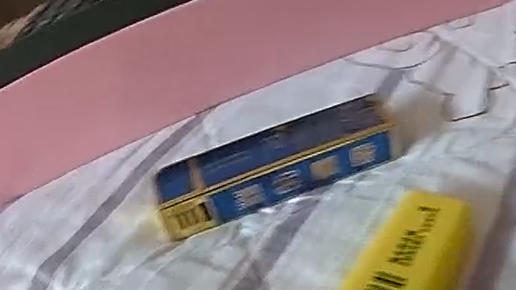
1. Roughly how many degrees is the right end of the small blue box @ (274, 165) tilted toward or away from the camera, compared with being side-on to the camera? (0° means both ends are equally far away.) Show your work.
Ends: right (393, 124); left (157, 209)
Axis, left to right (right, down, forward): [0.94, -0.33, 0.06]
Result: 5 degrees away
